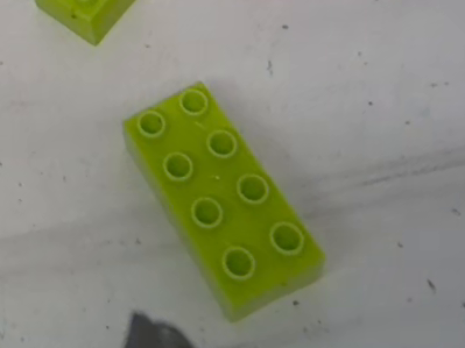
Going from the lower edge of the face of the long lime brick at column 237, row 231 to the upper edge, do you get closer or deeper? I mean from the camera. deeper
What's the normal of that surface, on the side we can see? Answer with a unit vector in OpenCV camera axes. x=0.05, y=-0.37, z=-0.93
